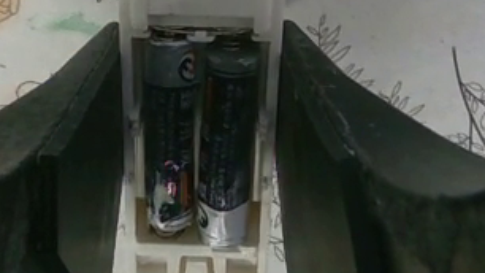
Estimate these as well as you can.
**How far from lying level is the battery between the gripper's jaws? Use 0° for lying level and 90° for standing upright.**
11°

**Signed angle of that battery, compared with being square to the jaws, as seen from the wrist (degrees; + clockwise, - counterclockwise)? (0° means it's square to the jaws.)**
3

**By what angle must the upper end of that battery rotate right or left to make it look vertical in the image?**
turn it 3° left

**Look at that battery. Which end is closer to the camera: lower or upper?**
the upper end

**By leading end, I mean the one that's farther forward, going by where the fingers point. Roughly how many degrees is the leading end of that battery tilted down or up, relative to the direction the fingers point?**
56° up

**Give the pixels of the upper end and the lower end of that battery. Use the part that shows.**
(233, 37) and (222, 247)

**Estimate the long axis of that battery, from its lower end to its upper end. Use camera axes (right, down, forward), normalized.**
[0.06, -0.85, -0.52]

